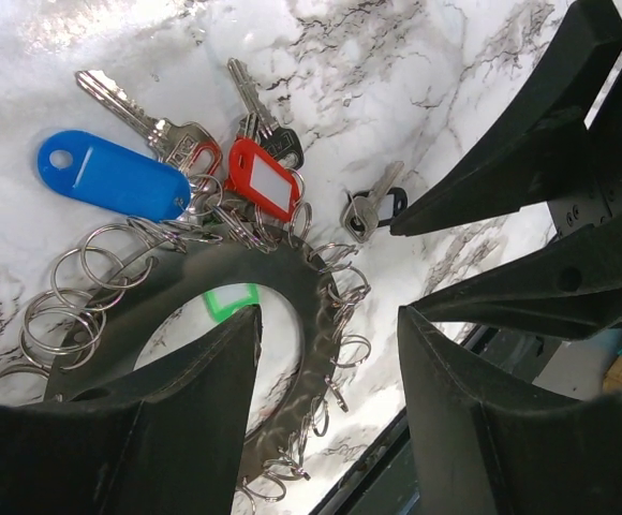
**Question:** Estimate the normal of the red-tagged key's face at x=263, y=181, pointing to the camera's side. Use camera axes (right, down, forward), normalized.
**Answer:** x=0.88, y=-0.03, z=-0.48

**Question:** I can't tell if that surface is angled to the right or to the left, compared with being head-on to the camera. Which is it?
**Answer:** To the right.

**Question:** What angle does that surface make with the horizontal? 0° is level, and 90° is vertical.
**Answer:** 27 degrees.

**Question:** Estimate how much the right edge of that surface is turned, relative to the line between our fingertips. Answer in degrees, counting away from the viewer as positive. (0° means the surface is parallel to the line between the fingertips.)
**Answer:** 66

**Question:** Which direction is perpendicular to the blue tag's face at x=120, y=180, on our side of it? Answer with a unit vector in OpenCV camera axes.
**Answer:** x=0.56, y=0.26, z=-0.79

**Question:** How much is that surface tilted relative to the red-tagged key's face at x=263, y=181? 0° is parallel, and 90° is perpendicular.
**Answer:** 31 degrees.

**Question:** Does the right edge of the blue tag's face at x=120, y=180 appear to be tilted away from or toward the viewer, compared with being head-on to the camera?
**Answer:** Away from the viewer.

